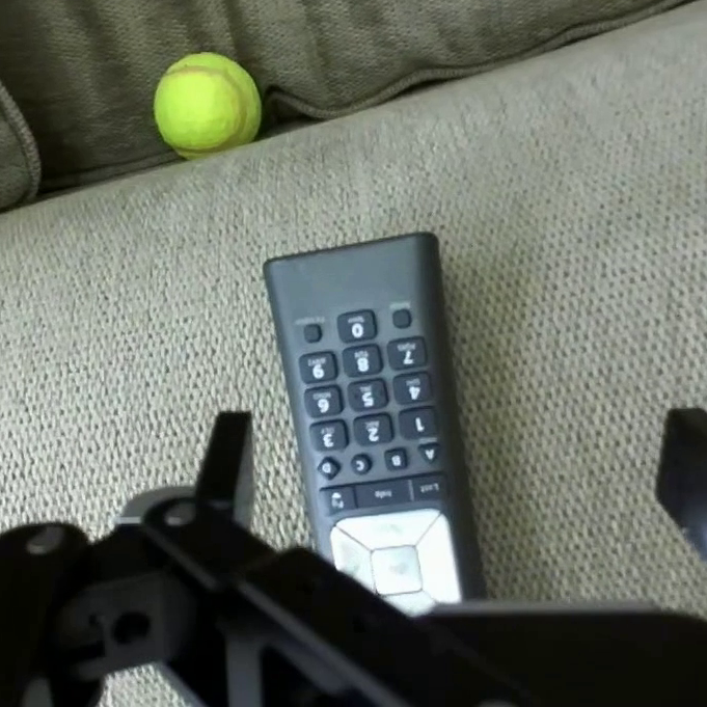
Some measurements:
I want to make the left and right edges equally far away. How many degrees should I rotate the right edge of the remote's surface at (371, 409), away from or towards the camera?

Turn it 2 degrees away from the camera

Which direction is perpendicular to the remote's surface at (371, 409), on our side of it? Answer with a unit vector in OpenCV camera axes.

[-0.06, 0.02, -1.00]

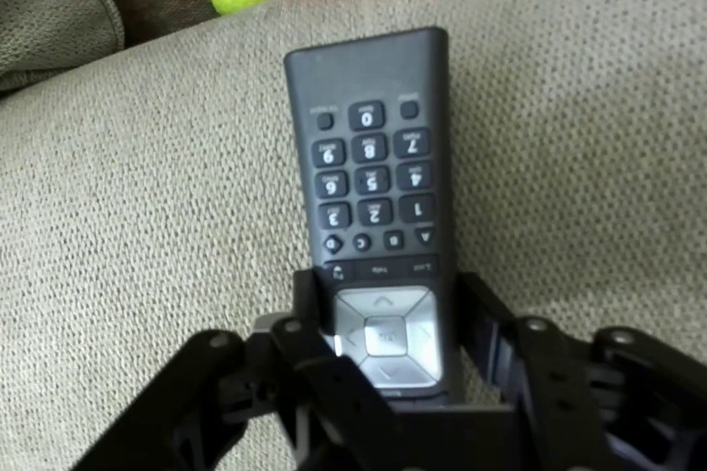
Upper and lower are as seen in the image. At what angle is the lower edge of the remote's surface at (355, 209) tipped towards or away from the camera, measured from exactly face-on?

4 degrees away

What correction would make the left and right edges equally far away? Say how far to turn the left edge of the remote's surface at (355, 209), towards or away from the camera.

Turn it 5 degrees towards the camera

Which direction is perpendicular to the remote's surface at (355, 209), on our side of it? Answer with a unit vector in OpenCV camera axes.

[-0.10, 0.11, -0.99]

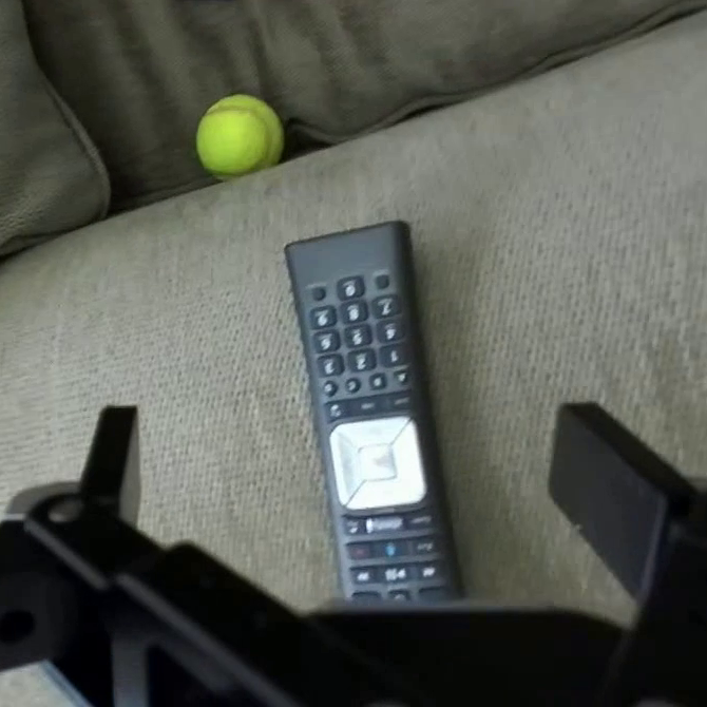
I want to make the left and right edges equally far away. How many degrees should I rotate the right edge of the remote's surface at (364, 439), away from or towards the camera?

Turn it 6 degrees away from the camera

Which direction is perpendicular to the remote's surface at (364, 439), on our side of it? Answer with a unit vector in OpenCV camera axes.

[-0.12, 0.00, -0.99]

